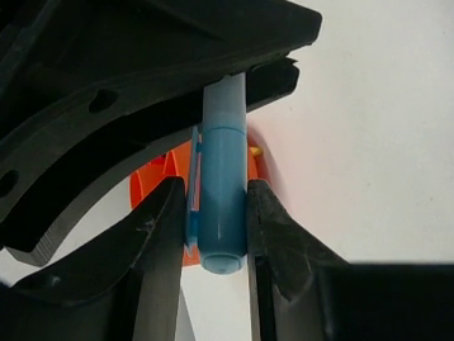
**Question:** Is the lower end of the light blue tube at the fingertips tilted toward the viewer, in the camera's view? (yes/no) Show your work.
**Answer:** Ends: lower x=221, y=274; upper x=225, y=72
Axis, upper to lower (right, down, forward): [-0.02, 0.91, -0.42]
Result: Yes

